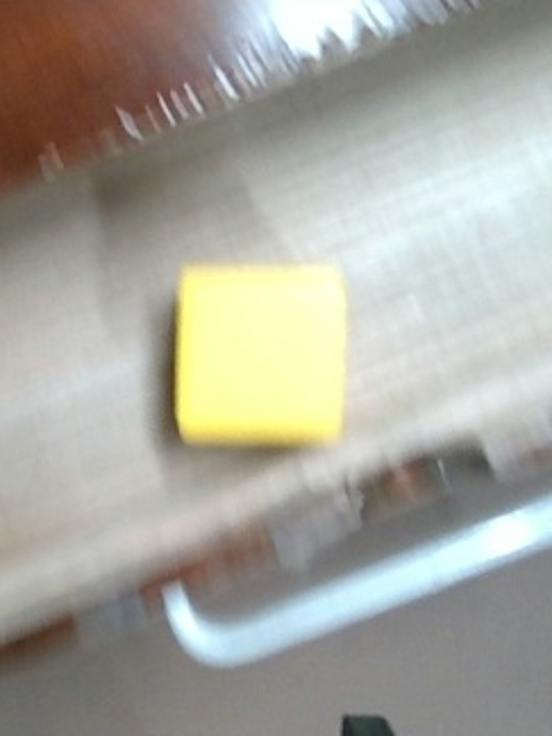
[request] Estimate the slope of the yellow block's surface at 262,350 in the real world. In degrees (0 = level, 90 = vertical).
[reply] 2°
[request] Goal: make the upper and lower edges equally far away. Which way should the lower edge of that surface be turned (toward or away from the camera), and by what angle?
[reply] turn it 4° away from the camera
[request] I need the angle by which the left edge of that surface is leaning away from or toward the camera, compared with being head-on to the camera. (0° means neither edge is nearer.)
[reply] 4° toward
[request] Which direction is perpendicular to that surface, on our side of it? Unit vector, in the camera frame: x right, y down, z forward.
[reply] x=0.08, y=-0.05, z=-1.00
